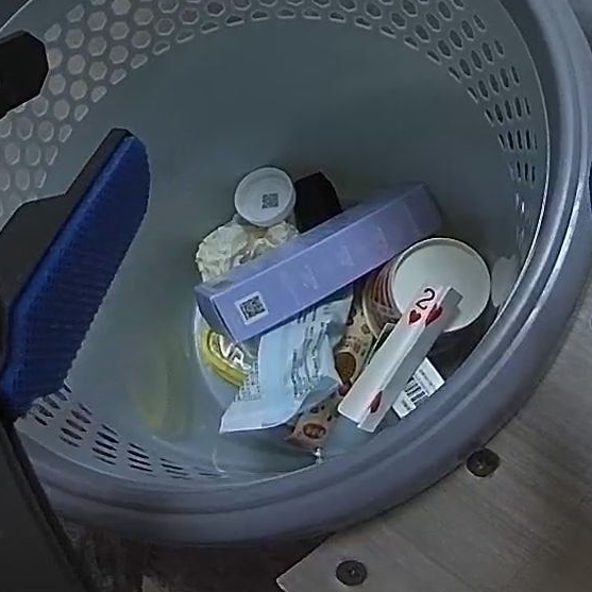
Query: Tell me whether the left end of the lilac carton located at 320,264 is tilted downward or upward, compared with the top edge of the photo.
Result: downward
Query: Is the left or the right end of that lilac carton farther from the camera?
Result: the right end
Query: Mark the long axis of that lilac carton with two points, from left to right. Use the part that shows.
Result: 206,323 and 432,200
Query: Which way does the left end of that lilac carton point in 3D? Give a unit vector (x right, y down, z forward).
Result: [-0.84, 0.48, -0.24]
